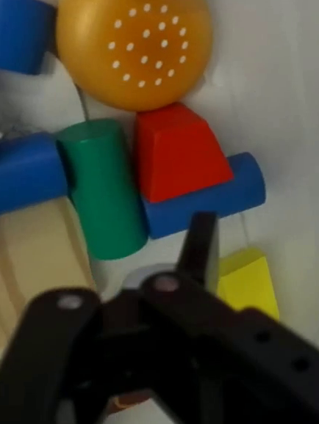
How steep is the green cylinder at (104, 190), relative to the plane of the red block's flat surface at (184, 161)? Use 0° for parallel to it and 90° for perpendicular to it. 1 deg
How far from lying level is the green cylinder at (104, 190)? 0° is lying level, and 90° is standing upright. 2 deg
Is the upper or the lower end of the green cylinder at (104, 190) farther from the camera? lower
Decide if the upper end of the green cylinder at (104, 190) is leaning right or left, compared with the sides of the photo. left
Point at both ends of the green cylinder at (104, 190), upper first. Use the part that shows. (86, 121) and (121, 258)
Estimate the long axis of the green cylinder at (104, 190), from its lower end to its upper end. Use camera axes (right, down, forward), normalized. (-0.20, -0.89, -0.41)
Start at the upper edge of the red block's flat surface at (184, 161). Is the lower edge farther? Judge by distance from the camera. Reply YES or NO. YES
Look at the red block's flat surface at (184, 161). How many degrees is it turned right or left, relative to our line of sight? 18 deg right
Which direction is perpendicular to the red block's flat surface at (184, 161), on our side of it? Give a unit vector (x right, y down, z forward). (0.26, 0.33, -0.91)
